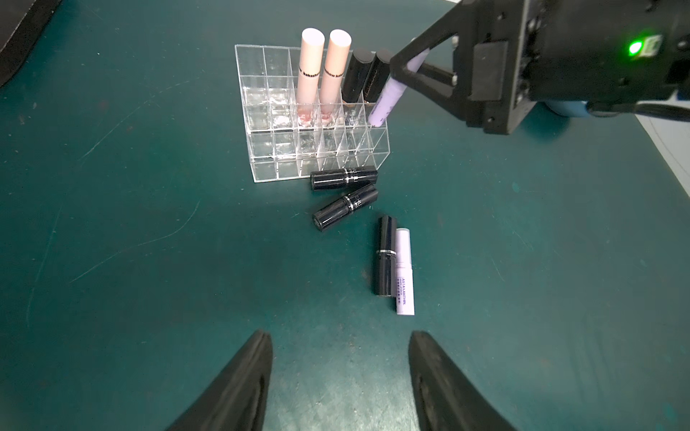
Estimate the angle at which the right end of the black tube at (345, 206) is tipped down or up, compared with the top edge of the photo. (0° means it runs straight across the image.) up by 30°
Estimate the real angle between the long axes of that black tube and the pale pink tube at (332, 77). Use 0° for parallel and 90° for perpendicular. 84°
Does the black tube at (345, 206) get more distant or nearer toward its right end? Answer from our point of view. more distant
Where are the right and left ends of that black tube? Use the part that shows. (376, 188) and (314, 224)
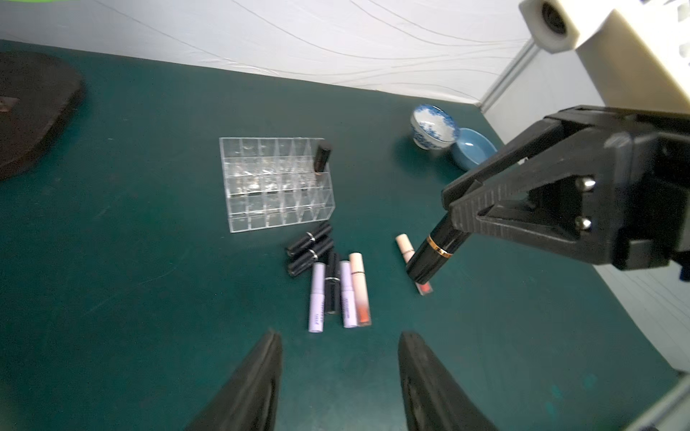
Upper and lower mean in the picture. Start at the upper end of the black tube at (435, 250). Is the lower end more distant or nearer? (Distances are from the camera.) more distant
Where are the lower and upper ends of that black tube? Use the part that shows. (412, 279) and (459, 220)
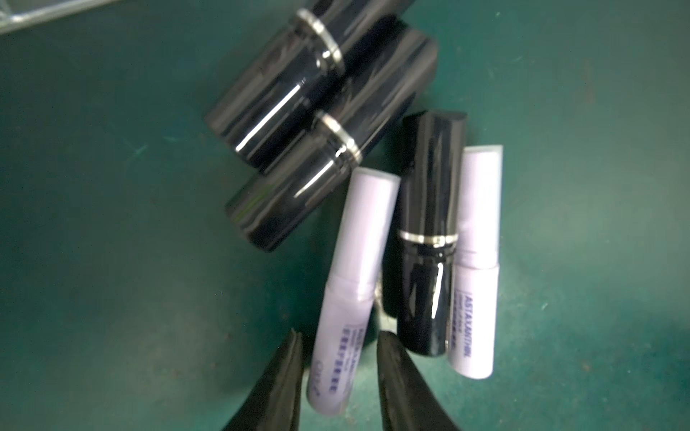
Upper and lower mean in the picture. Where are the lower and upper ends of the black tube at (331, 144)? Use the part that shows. (245, 237) and (430, 35)
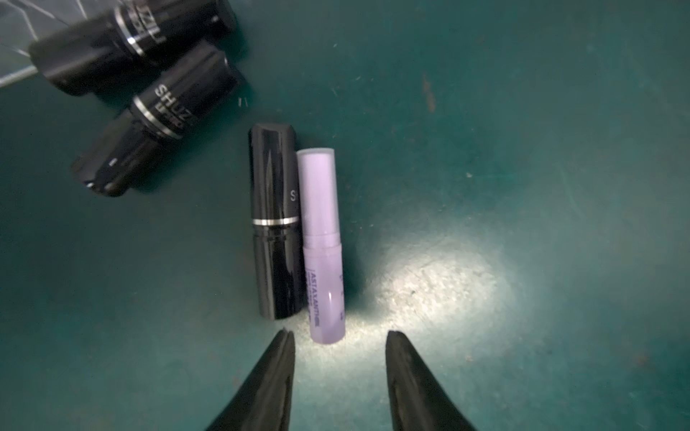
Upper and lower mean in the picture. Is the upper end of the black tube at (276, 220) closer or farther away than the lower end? closer
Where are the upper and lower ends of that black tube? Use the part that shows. (270, 123) and (282, 318)
